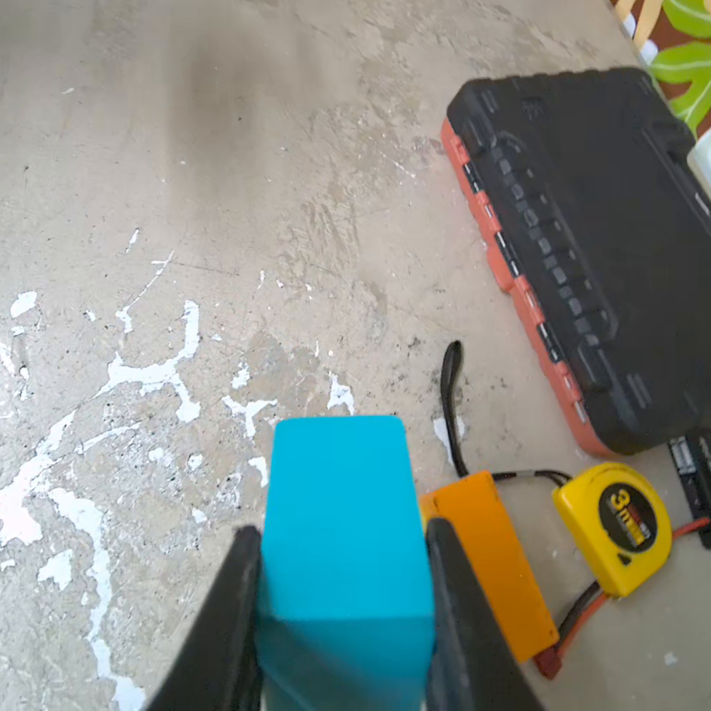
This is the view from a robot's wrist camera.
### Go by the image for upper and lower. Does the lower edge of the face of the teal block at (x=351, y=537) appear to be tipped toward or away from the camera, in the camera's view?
Toward.

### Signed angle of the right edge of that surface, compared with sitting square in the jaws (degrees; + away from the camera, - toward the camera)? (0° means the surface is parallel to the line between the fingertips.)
-1

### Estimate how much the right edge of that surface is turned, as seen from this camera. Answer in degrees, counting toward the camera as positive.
-1

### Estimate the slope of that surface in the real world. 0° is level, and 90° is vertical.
36 degrees.

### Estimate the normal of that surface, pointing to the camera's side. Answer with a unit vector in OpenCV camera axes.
(0.02, -0.80, -0.60)

